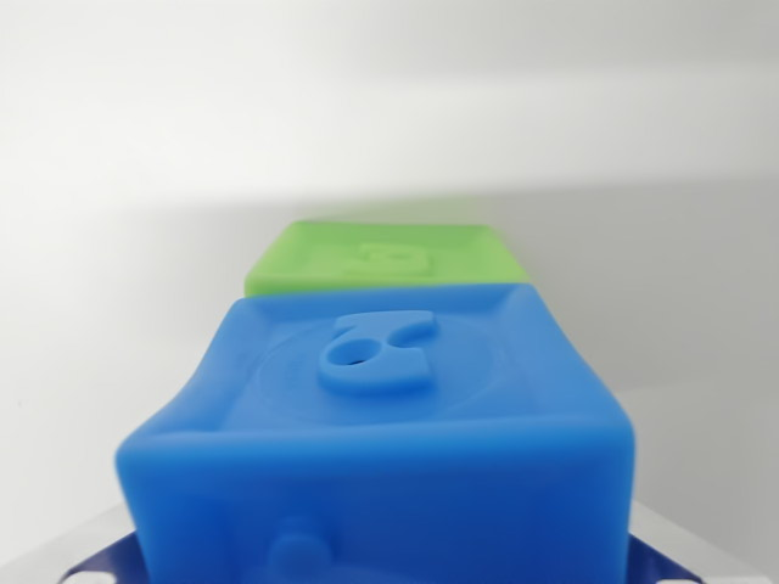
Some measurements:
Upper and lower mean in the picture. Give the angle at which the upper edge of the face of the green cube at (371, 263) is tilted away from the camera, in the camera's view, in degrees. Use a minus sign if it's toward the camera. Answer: 74
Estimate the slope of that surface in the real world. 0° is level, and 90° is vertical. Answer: 88 deg.
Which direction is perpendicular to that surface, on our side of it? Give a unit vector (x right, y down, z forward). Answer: (0.04, -0.95, -0.32)
